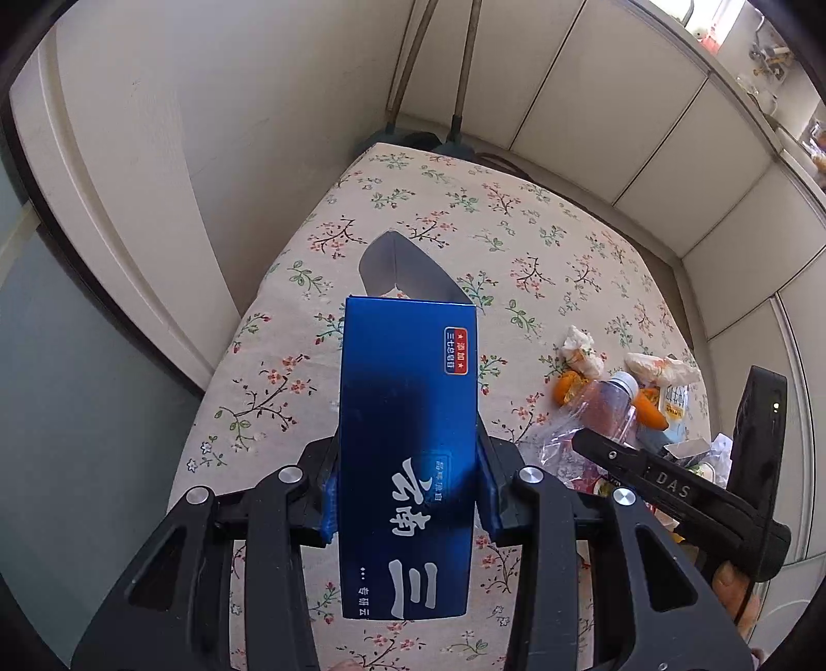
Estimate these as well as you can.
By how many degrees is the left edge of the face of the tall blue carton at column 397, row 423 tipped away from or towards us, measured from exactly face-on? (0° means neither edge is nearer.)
2 degrees towards.
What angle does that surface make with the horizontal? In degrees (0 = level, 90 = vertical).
18 degrees.
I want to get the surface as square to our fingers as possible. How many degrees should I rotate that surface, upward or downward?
Turn it 26 degrees down.
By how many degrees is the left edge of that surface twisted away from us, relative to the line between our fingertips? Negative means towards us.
-4
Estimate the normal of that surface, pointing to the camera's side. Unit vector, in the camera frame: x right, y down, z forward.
[0.08, -0.19, -0.98]
